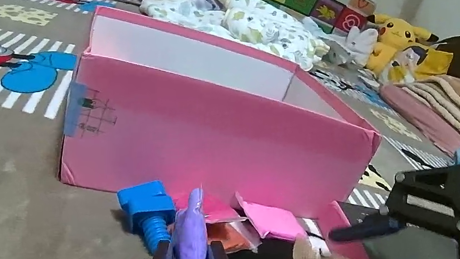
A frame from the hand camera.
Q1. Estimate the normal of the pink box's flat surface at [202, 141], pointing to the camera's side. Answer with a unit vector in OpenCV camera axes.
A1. x=0.28, y=0.46, z=-0.84

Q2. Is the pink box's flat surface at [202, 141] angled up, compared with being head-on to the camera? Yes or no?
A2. no

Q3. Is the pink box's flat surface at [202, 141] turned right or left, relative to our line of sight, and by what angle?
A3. 15 deg right

